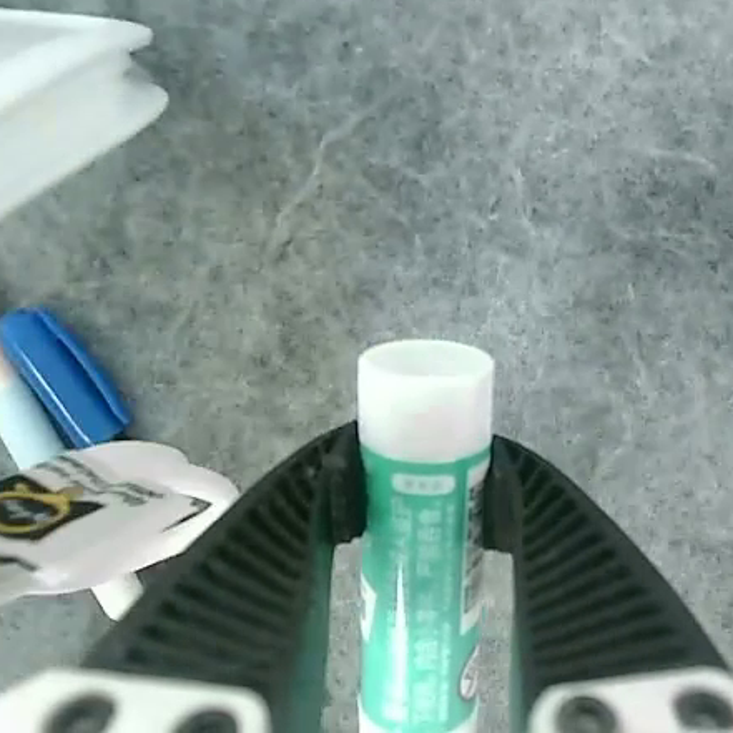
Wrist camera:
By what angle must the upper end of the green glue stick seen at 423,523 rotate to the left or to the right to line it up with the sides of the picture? turn it 1 deg to the left
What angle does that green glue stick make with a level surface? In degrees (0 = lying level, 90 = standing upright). 3 deg
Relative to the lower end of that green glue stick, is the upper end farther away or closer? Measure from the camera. closer
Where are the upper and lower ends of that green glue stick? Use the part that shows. 426,341 and 419,732
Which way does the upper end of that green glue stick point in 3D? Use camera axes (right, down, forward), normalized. (0.00, -0.97, -0.24)
